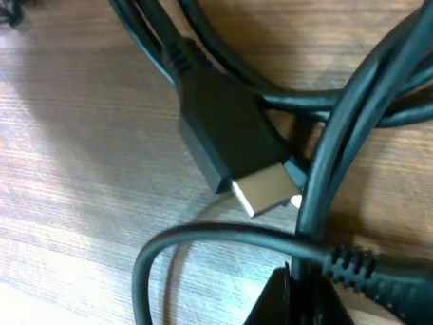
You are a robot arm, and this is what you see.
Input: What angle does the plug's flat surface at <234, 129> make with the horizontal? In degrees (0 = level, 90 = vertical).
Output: 46 degrees.
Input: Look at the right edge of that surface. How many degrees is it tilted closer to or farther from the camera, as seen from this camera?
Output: Farther by 6 degrees.
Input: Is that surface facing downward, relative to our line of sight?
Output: No.
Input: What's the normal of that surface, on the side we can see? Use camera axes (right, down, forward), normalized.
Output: [0.05, -0.32, -0.94]
